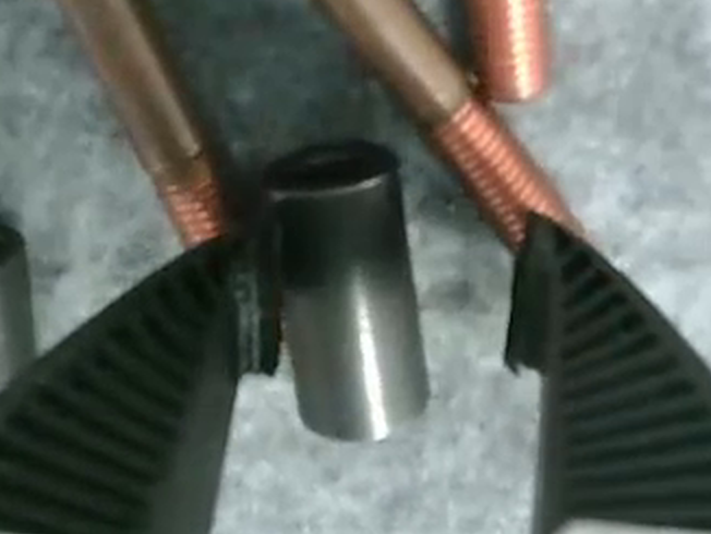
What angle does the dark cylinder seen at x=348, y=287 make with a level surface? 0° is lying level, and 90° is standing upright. 2°
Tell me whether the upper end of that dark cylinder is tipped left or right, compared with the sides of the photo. Left
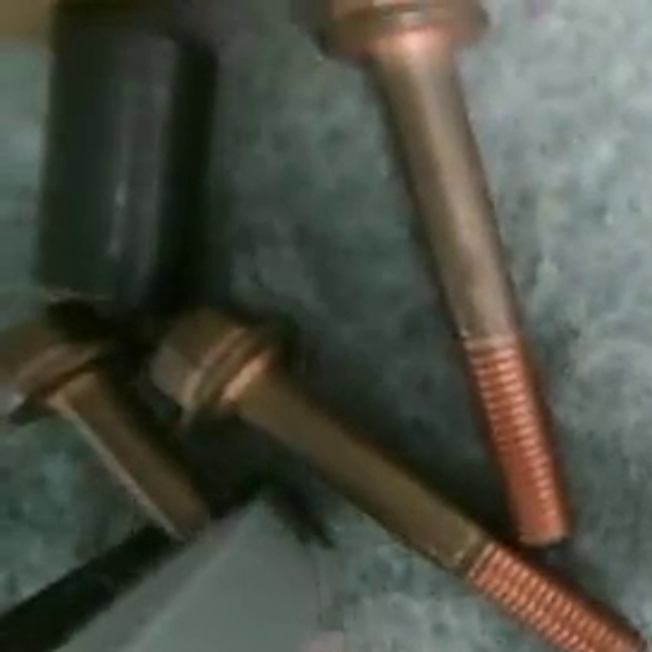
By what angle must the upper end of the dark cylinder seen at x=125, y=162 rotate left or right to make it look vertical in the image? Turn it 7° left
